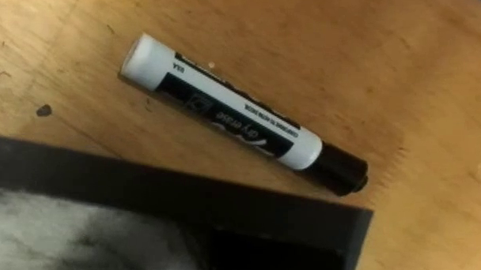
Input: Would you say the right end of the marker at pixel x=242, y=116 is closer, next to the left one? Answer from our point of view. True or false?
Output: false
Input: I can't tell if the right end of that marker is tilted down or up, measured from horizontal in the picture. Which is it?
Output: down
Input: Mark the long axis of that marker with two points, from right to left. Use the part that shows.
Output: x=365, y=185 and x=129, y=52
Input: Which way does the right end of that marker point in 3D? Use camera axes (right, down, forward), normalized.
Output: x=0.79, y=0.48, z=0.38
